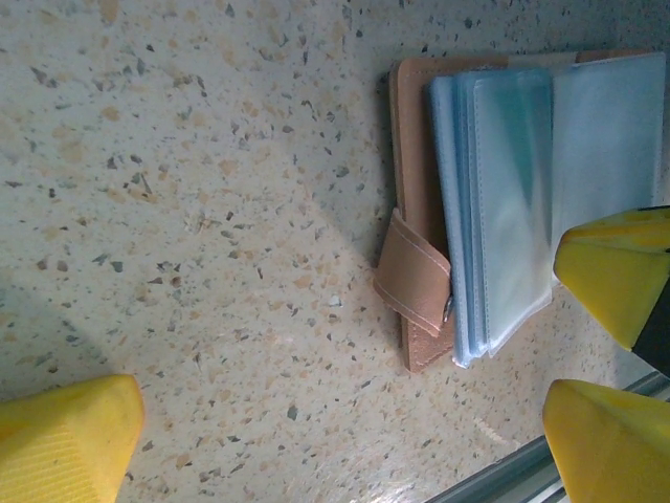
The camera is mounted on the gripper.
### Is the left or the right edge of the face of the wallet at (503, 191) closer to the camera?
left

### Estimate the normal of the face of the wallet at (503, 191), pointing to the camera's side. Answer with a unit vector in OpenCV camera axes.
(0.61, 0.13, -0.78)

